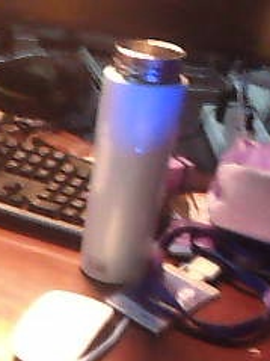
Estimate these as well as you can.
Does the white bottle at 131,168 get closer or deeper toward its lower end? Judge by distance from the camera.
deeper

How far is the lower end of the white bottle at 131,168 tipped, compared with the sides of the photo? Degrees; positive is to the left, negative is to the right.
10

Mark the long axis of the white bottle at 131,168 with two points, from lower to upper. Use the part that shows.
110,283 and 154,40

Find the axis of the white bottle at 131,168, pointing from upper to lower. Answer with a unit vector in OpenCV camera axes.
(-0.16, 0.92, 0.37)

